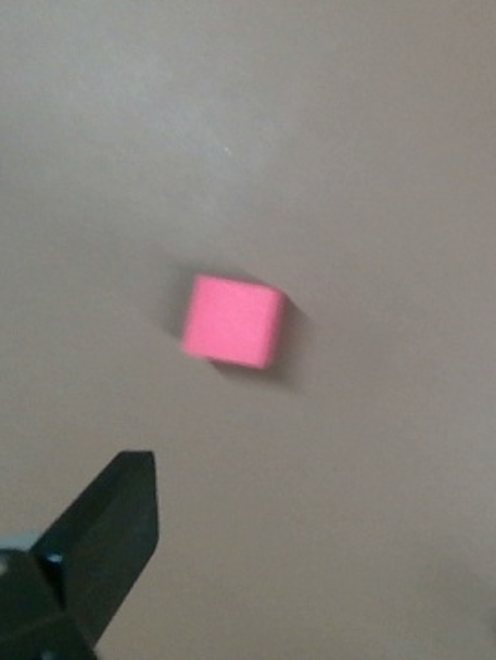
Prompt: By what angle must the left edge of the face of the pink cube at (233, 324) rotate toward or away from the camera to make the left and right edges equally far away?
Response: turn it toward the camera by 10°

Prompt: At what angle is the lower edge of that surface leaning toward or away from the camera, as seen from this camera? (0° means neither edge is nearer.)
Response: 0°

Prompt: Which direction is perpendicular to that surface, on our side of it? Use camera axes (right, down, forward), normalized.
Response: [-0.16, 0.01, -0.99]

